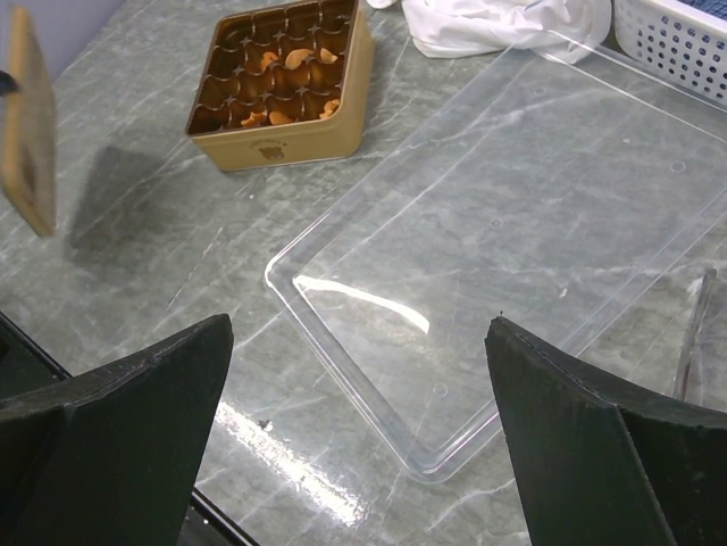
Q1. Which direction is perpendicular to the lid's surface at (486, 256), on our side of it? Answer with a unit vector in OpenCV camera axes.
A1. x=-0.31, y=-0.40, z=-0.86

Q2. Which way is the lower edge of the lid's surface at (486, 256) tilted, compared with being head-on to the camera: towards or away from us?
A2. towards

